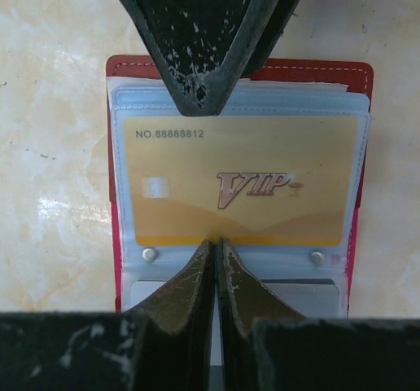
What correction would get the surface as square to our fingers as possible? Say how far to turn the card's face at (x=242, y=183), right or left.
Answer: Turn it right by 1 deg
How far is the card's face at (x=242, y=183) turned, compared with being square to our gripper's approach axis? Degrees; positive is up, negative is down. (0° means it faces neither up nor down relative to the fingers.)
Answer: 34
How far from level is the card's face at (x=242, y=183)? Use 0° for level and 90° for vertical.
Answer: 5 deg
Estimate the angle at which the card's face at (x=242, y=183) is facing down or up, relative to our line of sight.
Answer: Down by 14 deg
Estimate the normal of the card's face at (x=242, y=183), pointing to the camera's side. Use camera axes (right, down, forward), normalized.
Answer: x=-0.04, y=0.27, z=-0.96
